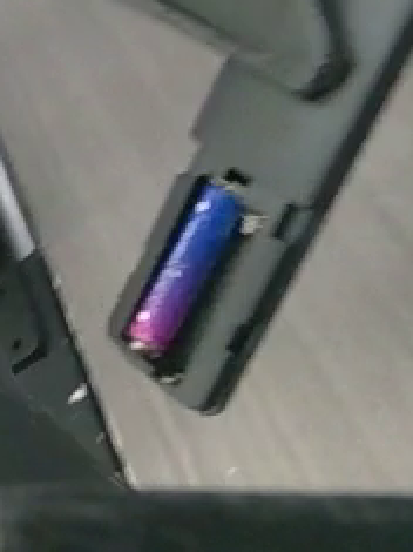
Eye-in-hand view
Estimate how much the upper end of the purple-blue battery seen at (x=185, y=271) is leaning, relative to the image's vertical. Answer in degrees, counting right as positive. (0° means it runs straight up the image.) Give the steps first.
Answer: Ends: upper (x=231, y=187); lower (x=139, y=354)
Result: 29
